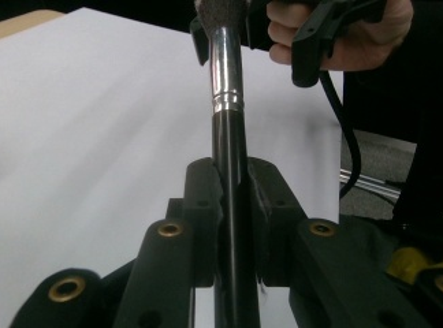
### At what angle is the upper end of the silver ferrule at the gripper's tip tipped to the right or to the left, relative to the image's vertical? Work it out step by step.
Ends: upper (223, 27); lower (230, 112)
Result: Left by 4°

